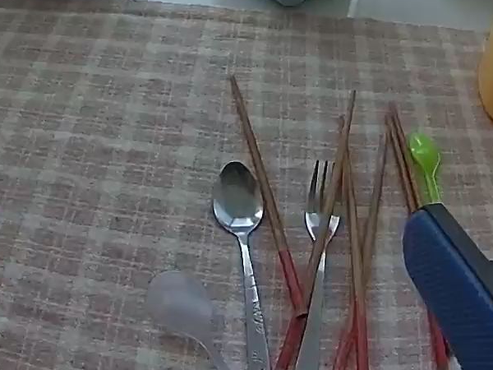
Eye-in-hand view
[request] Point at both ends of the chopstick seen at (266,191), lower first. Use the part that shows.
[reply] (299,308) and (231,74)
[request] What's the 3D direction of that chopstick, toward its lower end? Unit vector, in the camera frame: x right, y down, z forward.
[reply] [0.21, 0.78, -0.59]
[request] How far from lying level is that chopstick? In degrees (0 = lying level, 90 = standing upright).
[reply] 4°
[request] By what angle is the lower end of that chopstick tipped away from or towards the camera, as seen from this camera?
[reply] towards by 37°
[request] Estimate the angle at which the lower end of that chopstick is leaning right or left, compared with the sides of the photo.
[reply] right by 16°
